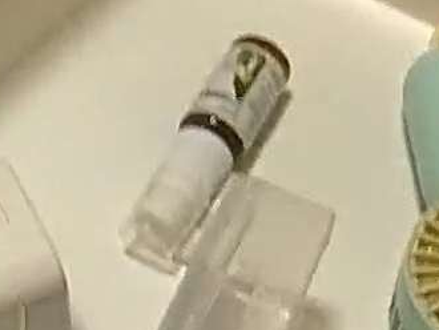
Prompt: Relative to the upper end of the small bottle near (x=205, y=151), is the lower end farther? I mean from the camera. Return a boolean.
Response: false

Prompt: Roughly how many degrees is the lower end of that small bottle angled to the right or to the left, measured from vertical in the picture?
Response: 31 degrees to the left

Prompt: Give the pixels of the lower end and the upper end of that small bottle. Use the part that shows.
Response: (x=138, y=260) and (x=271, y=41)

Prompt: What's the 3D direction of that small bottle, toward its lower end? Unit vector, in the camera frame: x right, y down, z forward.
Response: x=-0.47, y=0.77, z=-0.44

